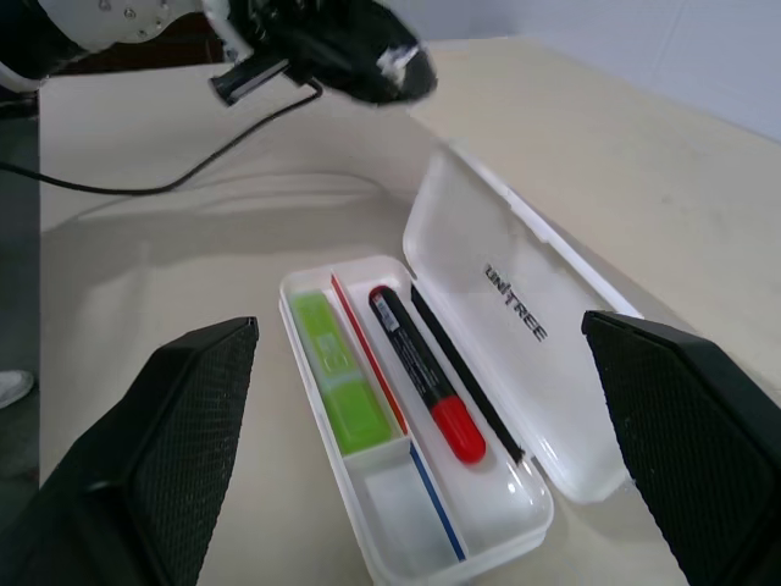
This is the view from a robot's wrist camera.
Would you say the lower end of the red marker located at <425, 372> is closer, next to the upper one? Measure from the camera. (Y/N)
Y
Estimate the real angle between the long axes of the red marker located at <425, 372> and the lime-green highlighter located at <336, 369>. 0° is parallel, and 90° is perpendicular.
3°.
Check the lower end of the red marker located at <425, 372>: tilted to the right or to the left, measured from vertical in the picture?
Right.
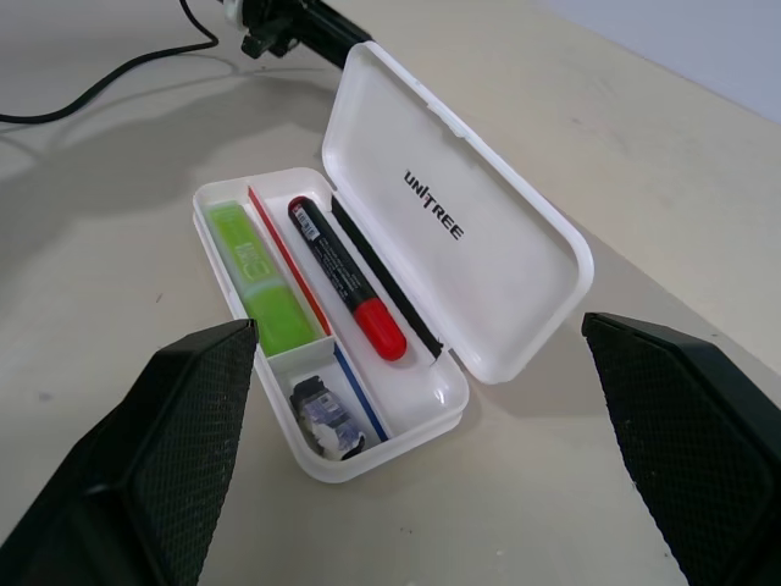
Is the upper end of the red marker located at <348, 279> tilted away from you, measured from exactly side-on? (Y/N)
Y
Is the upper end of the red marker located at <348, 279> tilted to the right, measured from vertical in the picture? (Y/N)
N
